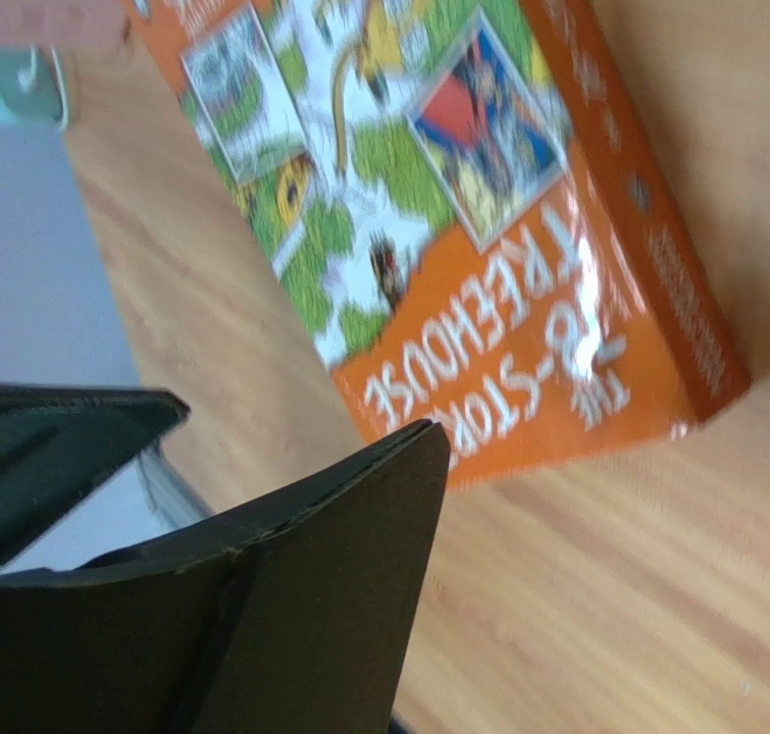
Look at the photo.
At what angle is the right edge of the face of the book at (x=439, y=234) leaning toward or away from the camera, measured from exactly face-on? Toward by 50°
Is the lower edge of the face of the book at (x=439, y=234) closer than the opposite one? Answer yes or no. No
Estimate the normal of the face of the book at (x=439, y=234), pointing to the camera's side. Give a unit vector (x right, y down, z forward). x=-0.78, y=0.32, z=-0.53
